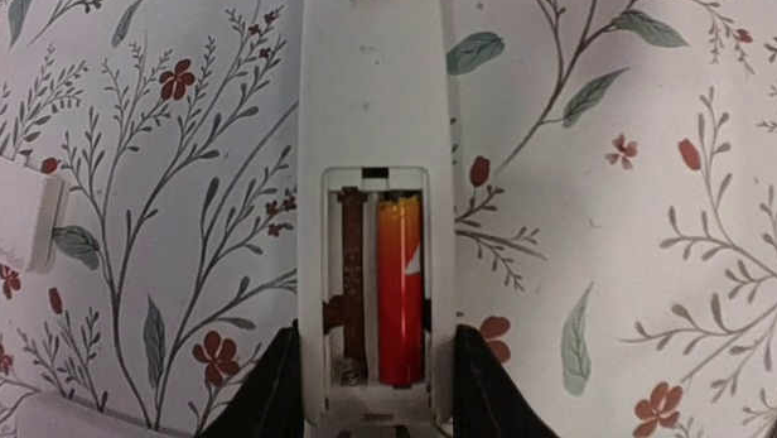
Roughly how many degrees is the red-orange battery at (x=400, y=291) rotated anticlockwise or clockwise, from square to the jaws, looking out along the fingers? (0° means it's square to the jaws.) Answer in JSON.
{"direction": "anticlockwise", "degrees": 1}
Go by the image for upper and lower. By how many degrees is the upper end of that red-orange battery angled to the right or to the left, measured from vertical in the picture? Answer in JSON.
{"direction": "none", "degrees": 0}
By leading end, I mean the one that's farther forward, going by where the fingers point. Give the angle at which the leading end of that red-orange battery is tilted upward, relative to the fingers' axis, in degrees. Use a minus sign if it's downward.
53
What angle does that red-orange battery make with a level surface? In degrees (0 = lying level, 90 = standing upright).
5°
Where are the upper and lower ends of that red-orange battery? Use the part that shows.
(x=399, y=196) and (x=401, y=385)
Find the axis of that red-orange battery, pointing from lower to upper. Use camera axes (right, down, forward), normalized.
[-0.01, -1.00, -0.01]
